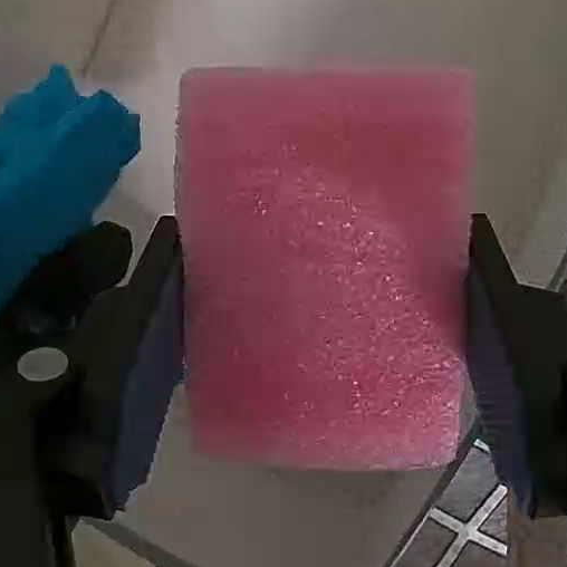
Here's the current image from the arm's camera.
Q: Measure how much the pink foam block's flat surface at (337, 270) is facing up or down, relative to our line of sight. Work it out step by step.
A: Normal (right, down, forward): [-0.09, 0.31, -0.95]
Result: 17° down
